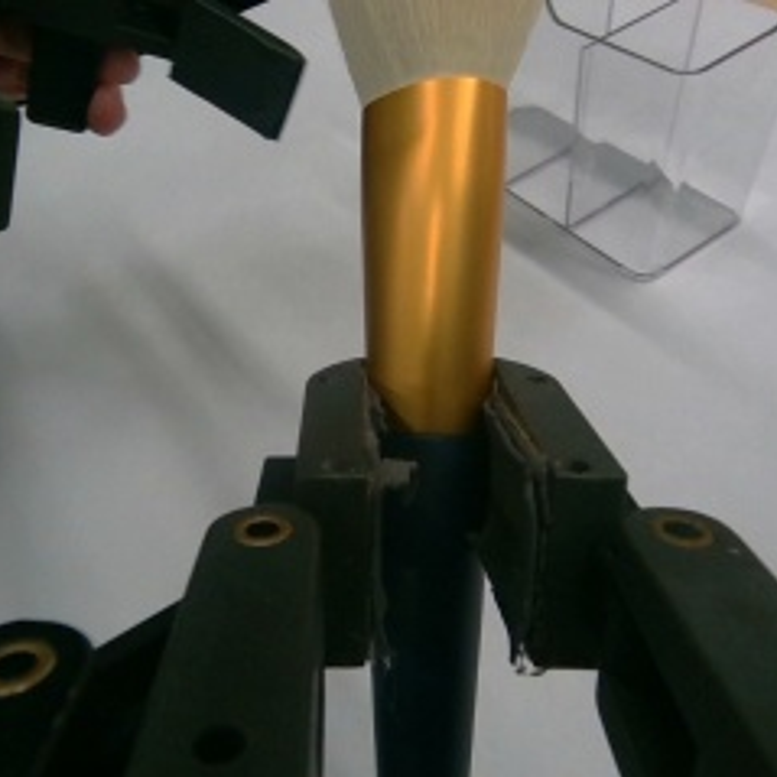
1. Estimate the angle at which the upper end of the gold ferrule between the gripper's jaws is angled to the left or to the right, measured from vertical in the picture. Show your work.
Ends: upper (438,79); lower (429,433)
Result: Right by 1 degree.
